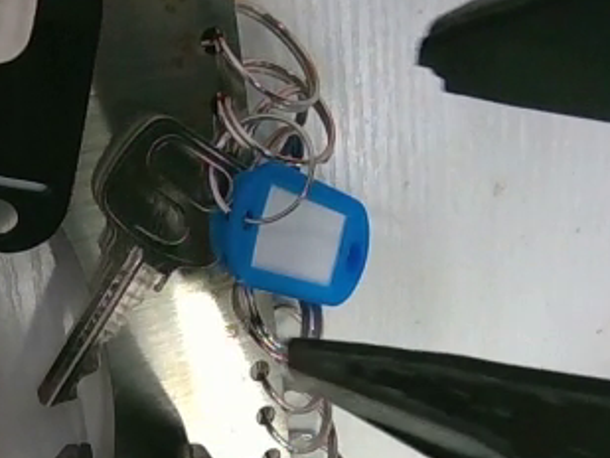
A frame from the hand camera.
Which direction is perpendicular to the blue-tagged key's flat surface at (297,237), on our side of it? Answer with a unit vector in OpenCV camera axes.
[0.71, 0.18, -0.68]
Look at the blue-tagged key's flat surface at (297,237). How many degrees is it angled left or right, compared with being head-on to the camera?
46° right
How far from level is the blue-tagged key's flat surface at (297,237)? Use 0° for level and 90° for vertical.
10°
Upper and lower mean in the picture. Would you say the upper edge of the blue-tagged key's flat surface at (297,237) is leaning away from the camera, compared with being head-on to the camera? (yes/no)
No
